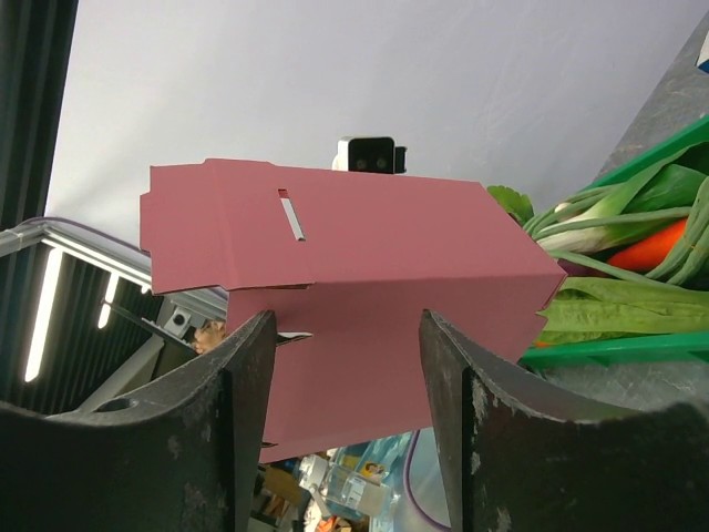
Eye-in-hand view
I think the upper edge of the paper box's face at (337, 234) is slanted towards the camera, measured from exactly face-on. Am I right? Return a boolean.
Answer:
False
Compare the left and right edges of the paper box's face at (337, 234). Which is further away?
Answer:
The right edge.
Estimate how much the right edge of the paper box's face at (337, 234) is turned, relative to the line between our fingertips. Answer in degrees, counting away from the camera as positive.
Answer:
14
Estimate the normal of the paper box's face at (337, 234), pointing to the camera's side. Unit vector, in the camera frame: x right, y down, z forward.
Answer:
(0.25, -0.76, -0.60)
